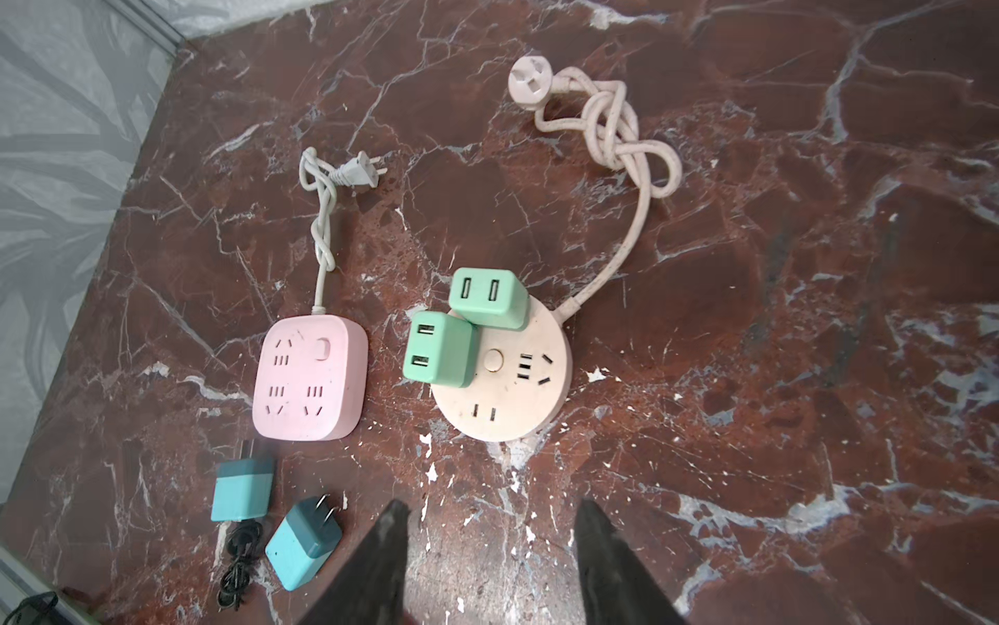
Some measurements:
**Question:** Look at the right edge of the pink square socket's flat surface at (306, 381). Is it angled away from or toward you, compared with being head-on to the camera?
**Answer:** Toward.

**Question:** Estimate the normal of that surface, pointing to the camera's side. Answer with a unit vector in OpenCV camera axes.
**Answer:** (-0.30, -0.24, -0.92)

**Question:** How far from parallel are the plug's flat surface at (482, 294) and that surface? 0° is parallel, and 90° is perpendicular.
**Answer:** 1°.

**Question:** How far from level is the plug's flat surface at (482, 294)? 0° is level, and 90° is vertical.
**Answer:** 1°.

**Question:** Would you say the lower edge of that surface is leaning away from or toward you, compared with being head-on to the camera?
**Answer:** Toward.

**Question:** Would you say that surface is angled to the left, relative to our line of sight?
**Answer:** Yes.

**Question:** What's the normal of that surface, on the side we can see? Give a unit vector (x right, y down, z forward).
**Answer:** (-0.30, -0.26, -0.92)

